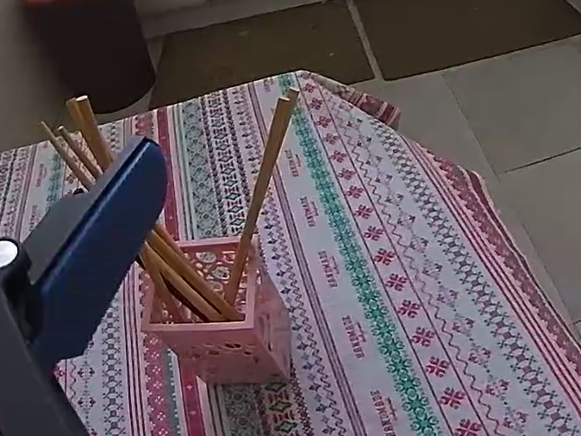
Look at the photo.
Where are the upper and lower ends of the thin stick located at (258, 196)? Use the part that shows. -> (290, 88) and (228, 302)
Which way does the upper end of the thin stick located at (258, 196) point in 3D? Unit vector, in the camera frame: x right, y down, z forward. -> x=0.28, y=-0.87, z=-0.41
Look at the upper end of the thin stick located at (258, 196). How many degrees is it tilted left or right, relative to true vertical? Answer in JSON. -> {"direction": "right", "degrees": 37}
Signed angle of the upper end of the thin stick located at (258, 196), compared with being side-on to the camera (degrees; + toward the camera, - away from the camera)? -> 24
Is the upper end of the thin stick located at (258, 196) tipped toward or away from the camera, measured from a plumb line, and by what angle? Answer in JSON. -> {"direction": "away", "degrees": 17}
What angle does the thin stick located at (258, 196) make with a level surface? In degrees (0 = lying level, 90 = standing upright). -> 51°
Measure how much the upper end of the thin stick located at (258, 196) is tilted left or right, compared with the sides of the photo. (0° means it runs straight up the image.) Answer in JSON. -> {"direction": "right", "degrees": 16}
